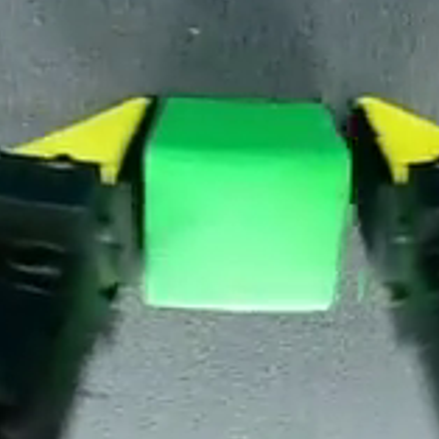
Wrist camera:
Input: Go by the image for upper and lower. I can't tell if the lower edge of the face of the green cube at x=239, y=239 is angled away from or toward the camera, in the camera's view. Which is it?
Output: away from the camera
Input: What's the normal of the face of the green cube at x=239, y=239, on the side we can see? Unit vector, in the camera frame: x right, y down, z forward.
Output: (-0.03, 0.49, -0.87)
